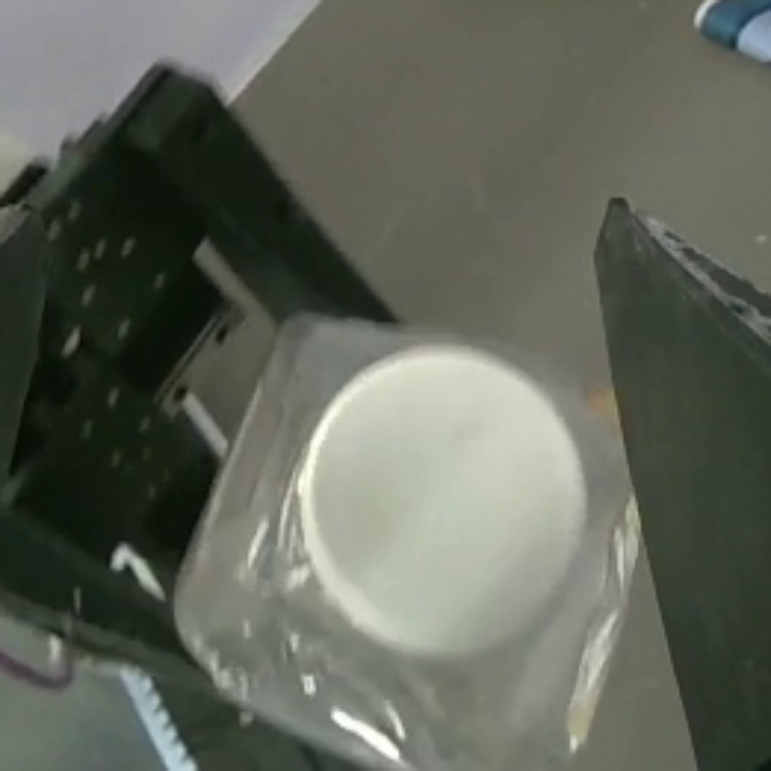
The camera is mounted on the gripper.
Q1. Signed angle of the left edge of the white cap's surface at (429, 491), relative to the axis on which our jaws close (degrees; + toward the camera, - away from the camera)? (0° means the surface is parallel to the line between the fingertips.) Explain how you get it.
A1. Normal (right, down, forward): x=-0.44, y=-0.38, z=-0.82
Line between the fingertips: x=1.00, y=0.00, z=0.04
Result: -28

